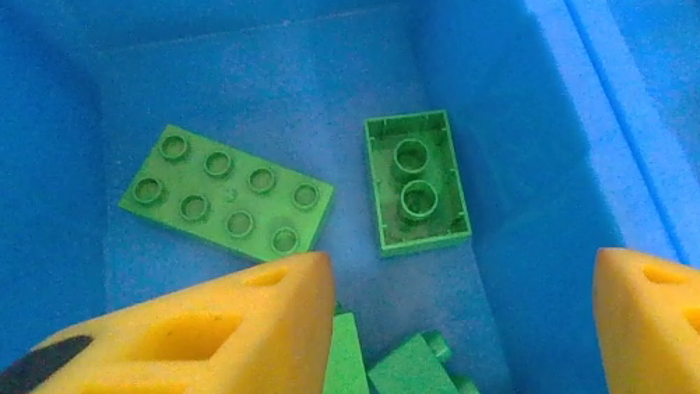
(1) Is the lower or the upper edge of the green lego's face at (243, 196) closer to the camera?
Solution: lower
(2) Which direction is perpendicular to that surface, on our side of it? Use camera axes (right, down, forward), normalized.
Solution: [0.00, -0.21, -0.98]
